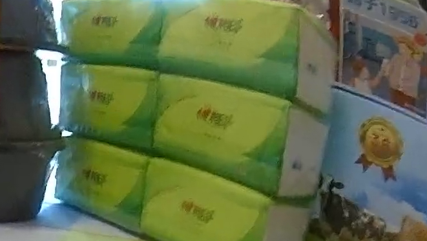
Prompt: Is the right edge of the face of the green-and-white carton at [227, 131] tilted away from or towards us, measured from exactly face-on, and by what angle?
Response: Towards by 30°

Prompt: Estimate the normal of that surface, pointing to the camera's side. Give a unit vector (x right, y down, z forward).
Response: x=-0.52, y=-0.08, z=-0.85

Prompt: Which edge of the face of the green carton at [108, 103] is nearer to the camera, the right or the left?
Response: Right

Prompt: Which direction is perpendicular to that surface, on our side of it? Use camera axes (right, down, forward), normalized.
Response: x=-0.53, y=-0.09, z=-0.84

